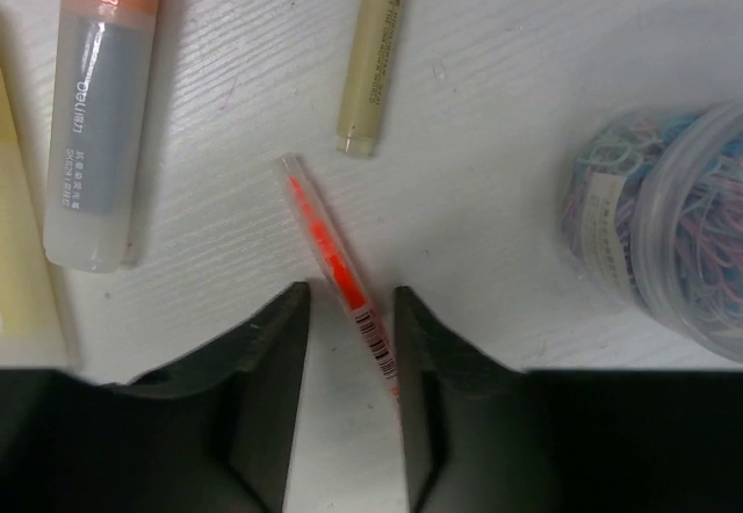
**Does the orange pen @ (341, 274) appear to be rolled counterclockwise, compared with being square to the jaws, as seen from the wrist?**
yes

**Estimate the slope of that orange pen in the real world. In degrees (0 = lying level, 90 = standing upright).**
1 degree

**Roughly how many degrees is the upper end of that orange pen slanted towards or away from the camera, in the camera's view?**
towards by 14 degrees

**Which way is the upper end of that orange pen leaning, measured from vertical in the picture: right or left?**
left

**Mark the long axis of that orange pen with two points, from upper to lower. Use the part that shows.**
(279, 158) and (406, 393)

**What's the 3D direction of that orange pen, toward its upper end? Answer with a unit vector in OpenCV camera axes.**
x=-0.45, y=-0.86, z=-0.22

